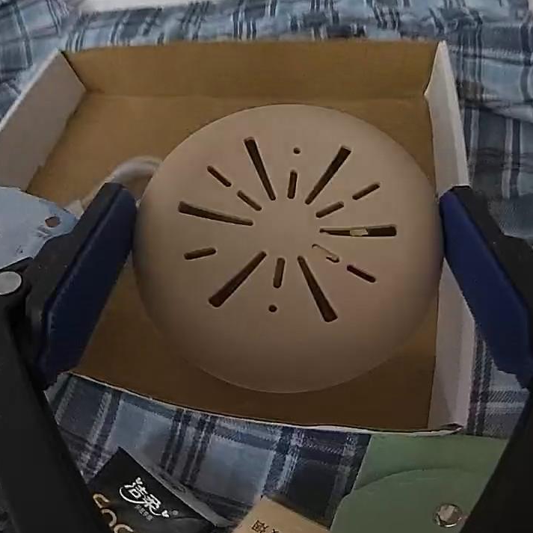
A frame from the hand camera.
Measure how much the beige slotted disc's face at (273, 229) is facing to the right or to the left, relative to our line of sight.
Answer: Left by 6°.
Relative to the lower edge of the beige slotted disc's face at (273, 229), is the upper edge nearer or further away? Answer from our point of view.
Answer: Further away.
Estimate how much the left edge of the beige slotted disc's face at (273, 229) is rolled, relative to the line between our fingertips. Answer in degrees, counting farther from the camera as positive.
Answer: 4
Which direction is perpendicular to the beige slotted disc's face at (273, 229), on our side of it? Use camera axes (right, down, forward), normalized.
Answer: [-0.10, -0.28, -0.95]
